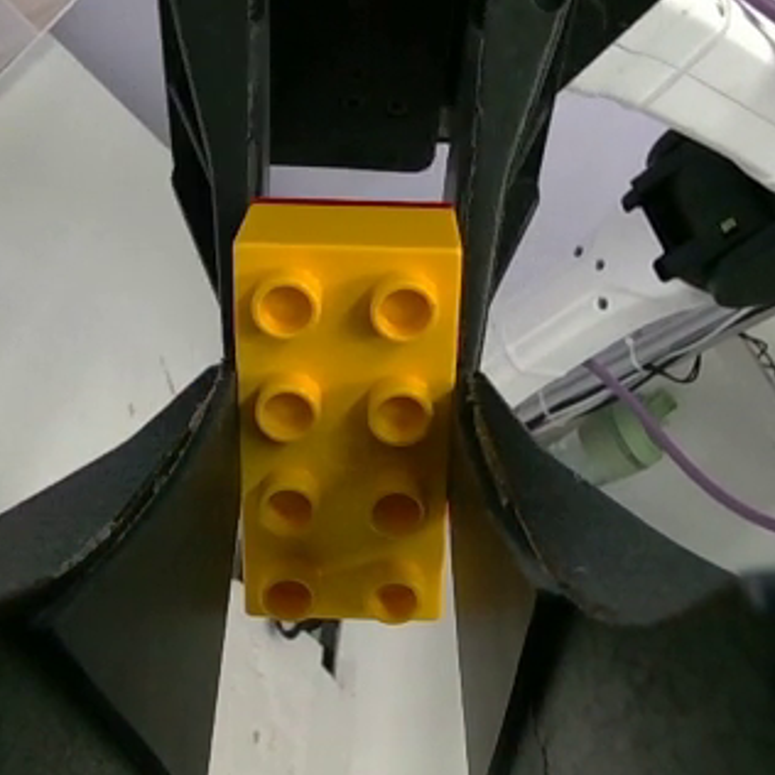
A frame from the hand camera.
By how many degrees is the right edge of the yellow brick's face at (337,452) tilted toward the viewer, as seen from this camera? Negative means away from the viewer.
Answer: 4
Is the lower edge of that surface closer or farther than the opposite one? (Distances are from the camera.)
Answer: Farther.
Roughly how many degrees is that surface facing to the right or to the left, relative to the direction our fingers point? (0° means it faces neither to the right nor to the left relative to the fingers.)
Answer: 0°.
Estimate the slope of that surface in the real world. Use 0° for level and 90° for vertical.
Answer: 79°.
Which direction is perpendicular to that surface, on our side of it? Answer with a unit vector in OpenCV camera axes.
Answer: x=-0.01, y=0.45, z=-0.89
